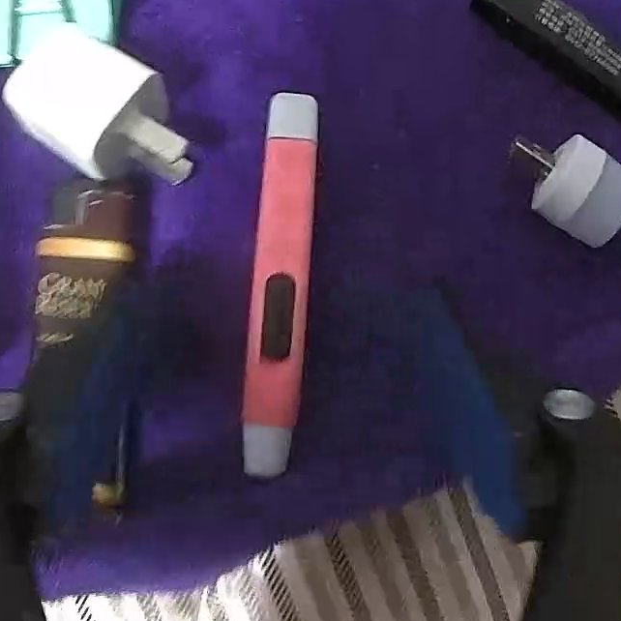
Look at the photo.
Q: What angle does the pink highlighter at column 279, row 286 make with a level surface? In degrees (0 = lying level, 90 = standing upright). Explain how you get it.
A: Ends: upper column 293, row 93; lower column 265, row 478
Axis, lower to upper (right, down, forward): (0.06, -0.99, 0.13)
Up: (0.11, -0.13, -0.99)
Result: 0°
